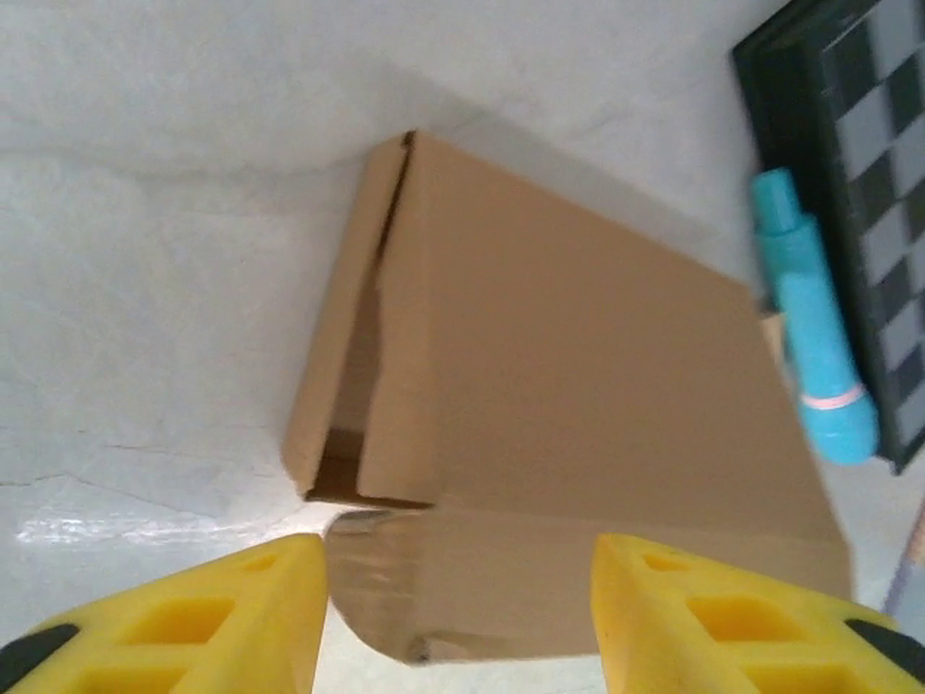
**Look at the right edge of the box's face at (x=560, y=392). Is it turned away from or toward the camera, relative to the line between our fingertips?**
away from the camera

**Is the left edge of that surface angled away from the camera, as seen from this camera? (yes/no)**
no

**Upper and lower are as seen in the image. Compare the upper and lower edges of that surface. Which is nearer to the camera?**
the lower edge

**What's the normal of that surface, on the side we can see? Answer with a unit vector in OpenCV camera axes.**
[0.53, -0.45, -0.72]

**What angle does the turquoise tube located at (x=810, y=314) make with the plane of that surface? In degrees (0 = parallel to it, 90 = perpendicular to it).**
22°

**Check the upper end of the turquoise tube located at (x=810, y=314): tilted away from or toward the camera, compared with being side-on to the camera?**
toward the camera

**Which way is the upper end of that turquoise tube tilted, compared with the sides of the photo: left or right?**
left

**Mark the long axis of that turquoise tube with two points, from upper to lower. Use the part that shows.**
(x=768, y=170) and (x=853, y=464)

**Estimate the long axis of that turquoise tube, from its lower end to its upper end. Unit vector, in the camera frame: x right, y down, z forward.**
[-0.47, -0.79, -0.39]

